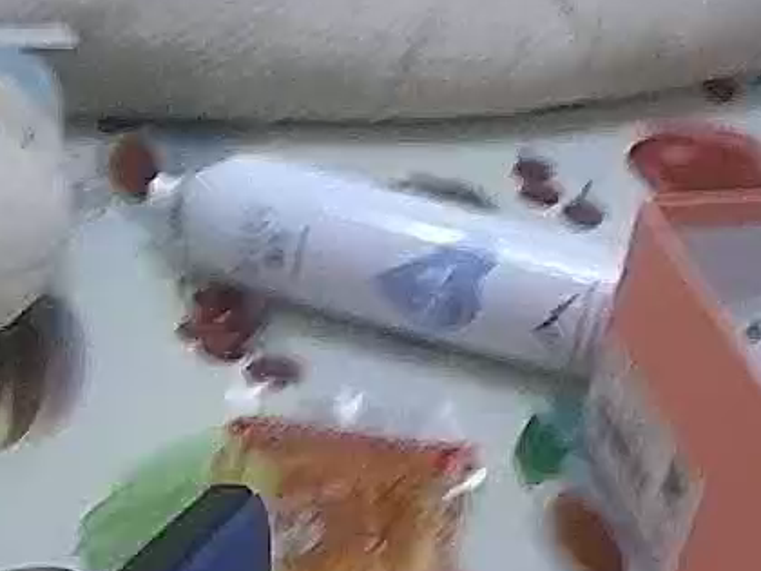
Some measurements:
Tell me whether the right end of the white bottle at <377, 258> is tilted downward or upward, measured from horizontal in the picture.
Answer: down
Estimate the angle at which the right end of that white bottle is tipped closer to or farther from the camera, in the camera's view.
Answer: closer by 9°
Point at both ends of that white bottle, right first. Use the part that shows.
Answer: <610, 317> and <145, 198>
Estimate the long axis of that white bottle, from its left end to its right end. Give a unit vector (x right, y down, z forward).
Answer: [0.96, 0.24, -0.15]
